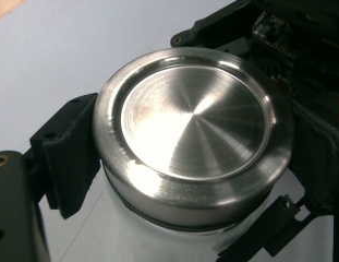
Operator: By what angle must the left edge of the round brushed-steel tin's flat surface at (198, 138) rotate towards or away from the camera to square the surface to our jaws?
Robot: turn it 1° away from the camera
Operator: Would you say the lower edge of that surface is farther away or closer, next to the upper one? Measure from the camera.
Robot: closer
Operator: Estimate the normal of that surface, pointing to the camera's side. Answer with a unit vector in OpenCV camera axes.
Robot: x=0.00, y=-0.52, z=-0.86
